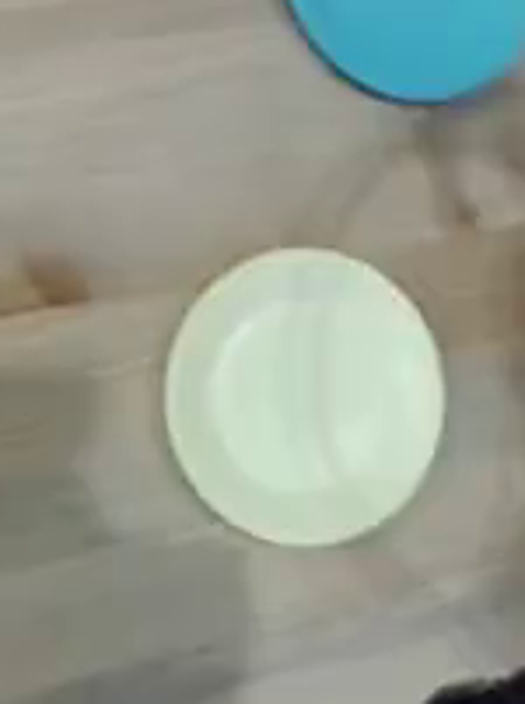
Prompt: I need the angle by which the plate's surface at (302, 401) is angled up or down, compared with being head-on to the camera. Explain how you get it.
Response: Normal (right, down, forward): [0.30, -0.08, -0.95]
Result: up by 3°

